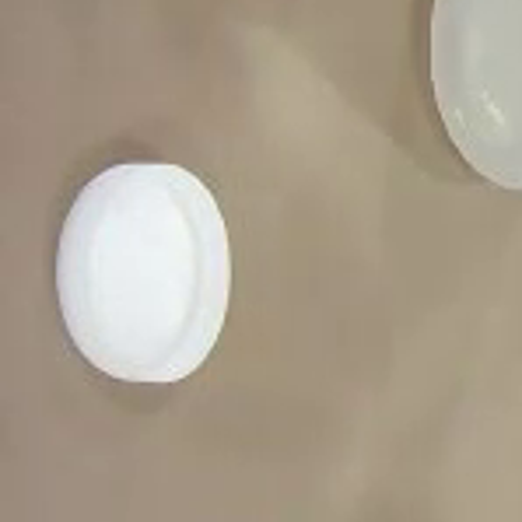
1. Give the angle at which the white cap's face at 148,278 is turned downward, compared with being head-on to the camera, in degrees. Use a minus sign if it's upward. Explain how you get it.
Normal (right, down, forward): [0.73, 0.02, -0.68]
Result: 2
